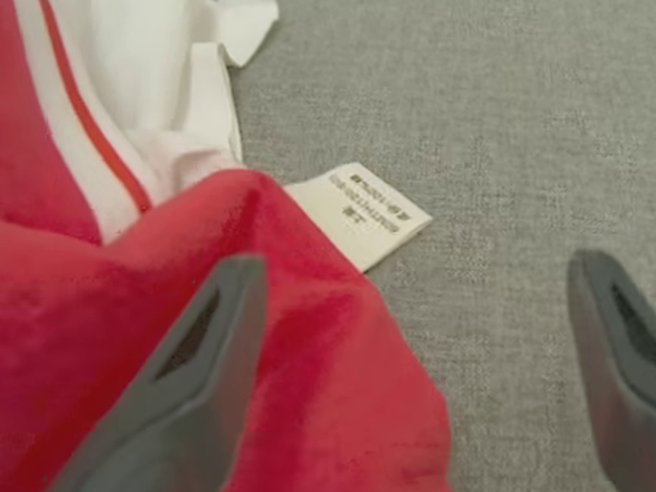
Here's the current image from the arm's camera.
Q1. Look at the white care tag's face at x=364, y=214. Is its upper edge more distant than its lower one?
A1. yep

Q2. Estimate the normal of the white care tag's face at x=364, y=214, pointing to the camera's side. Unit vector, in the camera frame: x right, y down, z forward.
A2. x=-0.07, y=-0.70, z=-0.71

